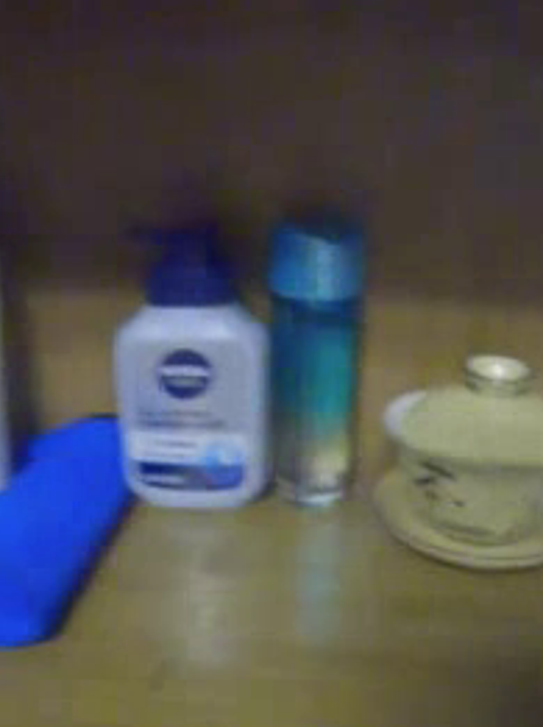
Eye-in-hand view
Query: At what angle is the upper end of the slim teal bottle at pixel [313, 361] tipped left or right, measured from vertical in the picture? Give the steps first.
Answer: Ends: upper [316, 218]; lower [310, 505]
Result: 1° right.
